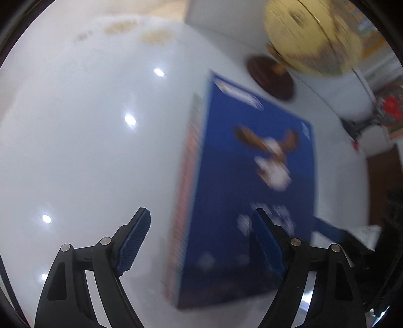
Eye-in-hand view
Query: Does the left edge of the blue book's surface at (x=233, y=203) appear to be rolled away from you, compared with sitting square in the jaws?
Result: No
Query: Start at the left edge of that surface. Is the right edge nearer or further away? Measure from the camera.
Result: Further away
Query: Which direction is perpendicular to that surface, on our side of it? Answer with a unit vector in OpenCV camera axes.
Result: [0.28, -0.23, -0.93]
